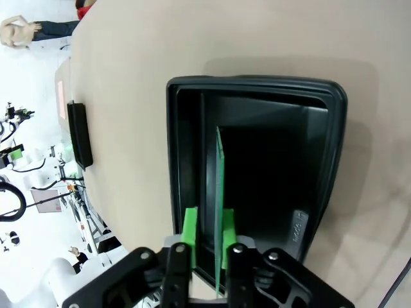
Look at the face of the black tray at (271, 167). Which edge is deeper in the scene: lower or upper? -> The lower edge
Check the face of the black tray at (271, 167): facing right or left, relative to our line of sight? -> Left
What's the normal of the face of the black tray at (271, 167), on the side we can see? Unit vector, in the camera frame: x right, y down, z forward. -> [-0.73, 0.21, -0.65]
